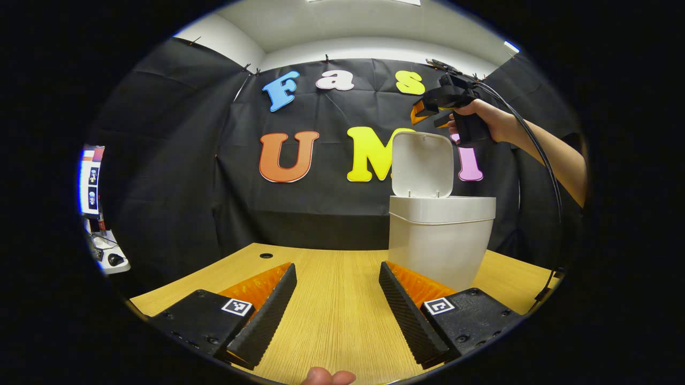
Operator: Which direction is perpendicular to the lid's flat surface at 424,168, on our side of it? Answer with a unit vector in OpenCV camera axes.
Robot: (-0.06, 0.06, -1.00)
